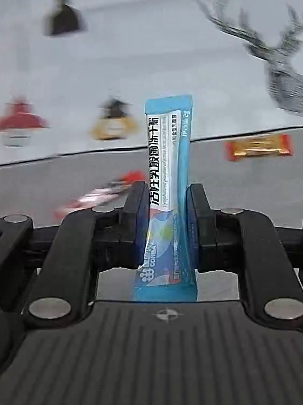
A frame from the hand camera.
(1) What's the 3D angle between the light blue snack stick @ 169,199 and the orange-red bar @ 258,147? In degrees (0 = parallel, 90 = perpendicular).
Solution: 89°
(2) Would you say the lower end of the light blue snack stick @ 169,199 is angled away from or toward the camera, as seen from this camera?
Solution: Toward
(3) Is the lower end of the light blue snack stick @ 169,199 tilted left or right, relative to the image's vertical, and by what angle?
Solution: Left by 1°
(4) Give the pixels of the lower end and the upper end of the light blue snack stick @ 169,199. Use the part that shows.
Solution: 167,303 and 171,95
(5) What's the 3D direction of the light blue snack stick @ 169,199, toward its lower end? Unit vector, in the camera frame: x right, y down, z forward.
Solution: (-0.04, 0.77, -0.64)
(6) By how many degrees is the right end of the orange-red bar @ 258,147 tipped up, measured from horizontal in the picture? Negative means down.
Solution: 6
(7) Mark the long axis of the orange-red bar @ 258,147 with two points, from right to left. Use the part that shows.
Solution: 292,143 and 225,150
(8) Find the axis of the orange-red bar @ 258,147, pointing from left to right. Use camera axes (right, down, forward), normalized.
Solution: (0.98, -0.06, -0.17)
